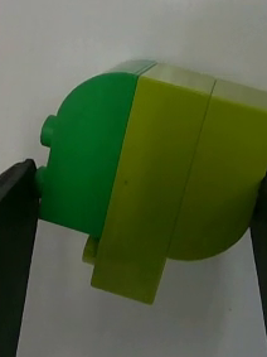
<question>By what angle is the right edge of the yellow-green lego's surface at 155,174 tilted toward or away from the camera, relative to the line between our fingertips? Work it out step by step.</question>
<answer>Normal (right, down, forward): x=-0.17, y=0.33, z=-0.93
Line between the fingertips: x=1.00, y=0.00, z=-0.07
Result: 6° toward</answer>
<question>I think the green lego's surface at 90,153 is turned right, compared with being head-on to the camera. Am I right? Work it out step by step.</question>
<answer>Normal (right, down, forward): x=-0.21, y=0.31, z=-0.93
Result: no</answer>
